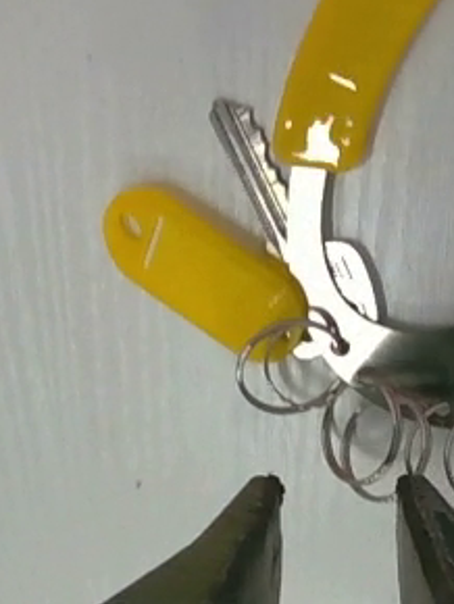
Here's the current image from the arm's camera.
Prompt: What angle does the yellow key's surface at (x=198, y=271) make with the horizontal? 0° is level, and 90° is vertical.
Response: 1 degree

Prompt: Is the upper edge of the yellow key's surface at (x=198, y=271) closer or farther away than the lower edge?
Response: Closer

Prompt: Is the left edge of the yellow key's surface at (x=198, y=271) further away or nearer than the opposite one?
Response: Further away

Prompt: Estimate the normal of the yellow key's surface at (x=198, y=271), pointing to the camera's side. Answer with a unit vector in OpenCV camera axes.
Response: (-0.43, 0.25, -0.87)

